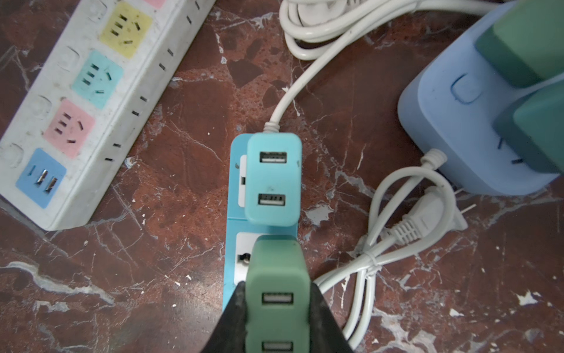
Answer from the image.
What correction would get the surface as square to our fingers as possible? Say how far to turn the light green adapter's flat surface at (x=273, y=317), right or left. Turn it 1 degree right
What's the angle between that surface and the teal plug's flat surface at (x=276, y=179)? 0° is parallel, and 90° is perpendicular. 4 degrees
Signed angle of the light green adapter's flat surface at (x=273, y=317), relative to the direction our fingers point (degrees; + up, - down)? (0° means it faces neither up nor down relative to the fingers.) 29
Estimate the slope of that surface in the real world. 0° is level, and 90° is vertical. 5 degrees
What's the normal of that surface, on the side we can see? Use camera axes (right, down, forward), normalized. (0.03, -0.05, -1.00)
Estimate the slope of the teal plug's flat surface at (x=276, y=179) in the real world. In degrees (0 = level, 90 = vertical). 2 degrees
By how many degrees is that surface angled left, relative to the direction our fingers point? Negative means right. 6
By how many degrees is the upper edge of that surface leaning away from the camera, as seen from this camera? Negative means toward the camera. 1
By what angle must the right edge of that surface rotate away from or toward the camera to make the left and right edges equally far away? Turn it 4 degrees away from the camera
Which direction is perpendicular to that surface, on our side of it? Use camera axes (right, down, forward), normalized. (-0.05, -0.03, -1.00)
